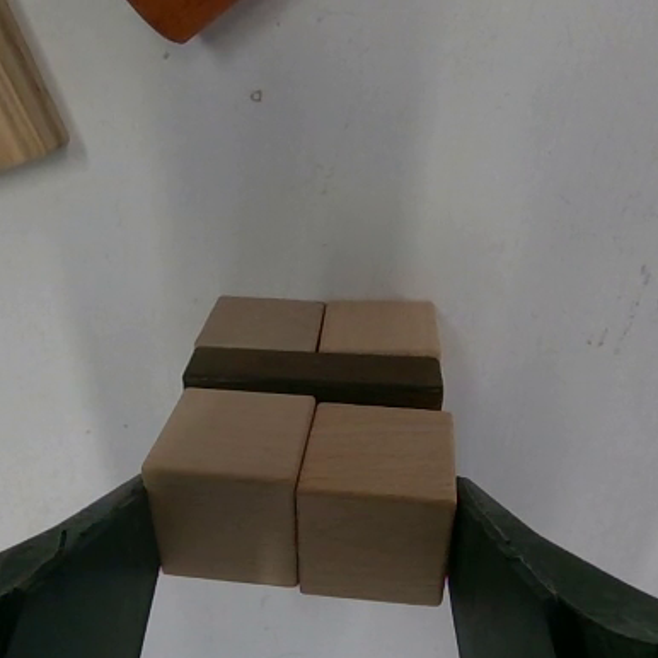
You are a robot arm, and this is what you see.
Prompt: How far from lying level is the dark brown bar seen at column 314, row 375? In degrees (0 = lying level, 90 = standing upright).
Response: 2°.

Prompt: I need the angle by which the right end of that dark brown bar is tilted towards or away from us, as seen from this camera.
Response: Towards by 6°.

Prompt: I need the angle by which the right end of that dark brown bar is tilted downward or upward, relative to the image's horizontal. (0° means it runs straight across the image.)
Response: Down by 4°.

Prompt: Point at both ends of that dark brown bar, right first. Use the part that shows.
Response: column 443, row 385 and column 184, row 365

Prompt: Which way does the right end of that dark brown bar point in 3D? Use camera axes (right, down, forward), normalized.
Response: [0.99, 0.07, -0.08]

